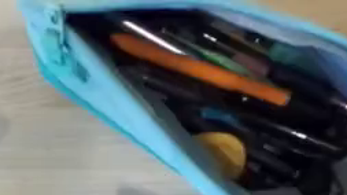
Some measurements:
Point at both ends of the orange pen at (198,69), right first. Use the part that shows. (288,101) and (110,39)
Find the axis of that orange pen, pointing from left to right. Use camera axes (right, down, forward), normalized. [0.92, 0.34, -0.21]
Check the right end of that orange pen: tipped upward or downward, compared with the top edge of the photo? down
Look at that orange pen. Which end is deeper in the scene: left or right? left
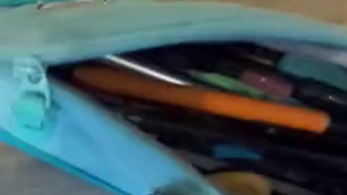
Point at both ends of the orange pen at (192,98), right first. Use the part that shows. (329,125) and (72,74)
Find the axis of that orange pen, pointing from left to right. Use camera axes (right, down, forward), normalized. [0.97, 0.21, 0.14]
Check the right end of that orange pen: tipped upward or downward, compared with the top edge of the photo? down
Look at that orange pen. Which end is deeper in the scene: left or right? right
